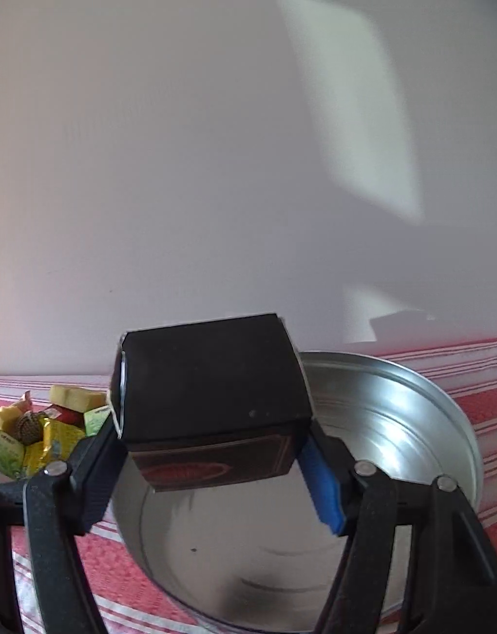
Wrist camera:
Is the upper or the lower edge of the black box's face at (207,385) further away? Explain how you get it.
Normal (right, down, forward): [0.05, -0.66, -0.75]
Result: The upper edge

